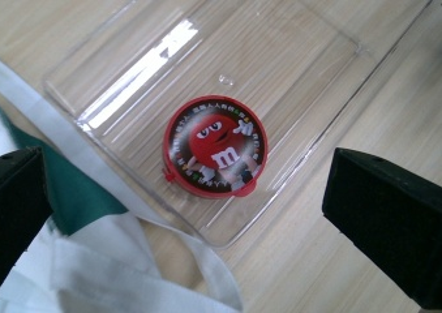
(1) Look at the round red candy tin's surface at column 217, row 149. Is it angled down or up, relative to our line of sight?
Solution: Up
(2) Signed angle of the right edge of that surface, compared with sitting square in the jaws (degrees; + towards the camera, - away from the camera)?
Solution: 1
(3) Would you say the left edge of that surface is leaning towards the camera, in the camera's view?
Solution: Yes
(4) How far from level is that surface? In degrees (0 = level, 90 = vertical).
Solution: 7°
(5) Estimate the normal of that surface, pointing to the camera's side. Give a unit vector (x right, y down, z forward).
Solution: [0.16, -0.31, -0.94]
